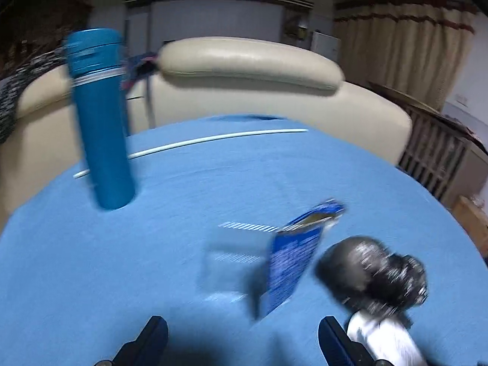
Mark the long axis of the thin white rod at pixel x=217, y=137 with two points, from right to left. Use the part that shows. x=307, y=130 and x=129, y=157
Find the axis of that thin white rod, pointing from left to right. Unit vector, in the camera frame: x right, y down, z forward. [0.83, -0.21, 0.52]
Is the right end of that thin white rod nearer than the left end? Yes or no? No
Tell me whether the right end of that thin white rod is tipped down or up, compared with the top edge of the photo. Up
